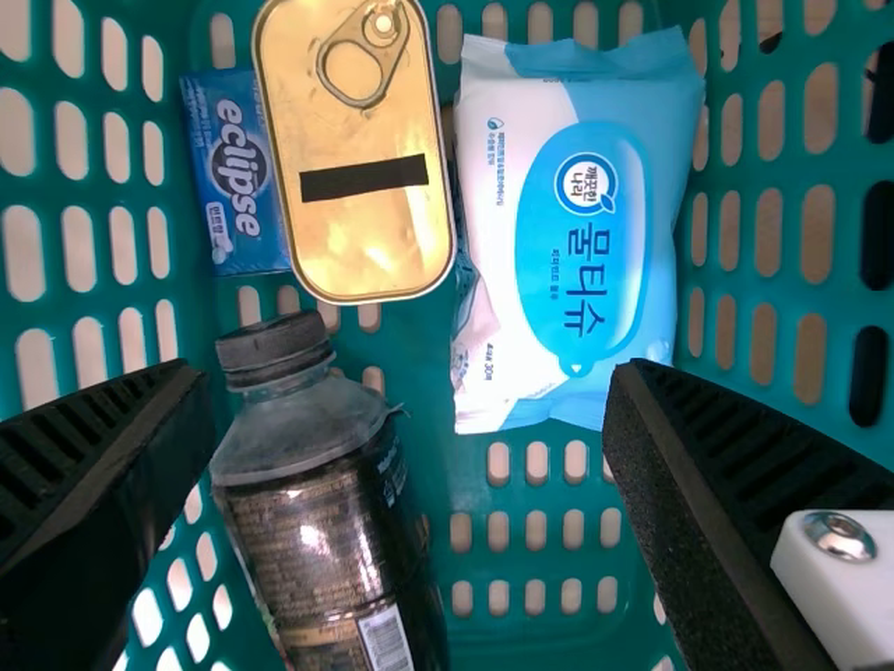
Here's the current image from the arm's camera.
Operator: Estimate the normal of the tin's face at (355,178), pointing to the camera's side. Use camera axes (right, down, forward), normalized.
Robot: [-0.01, 0.21, -0.98]
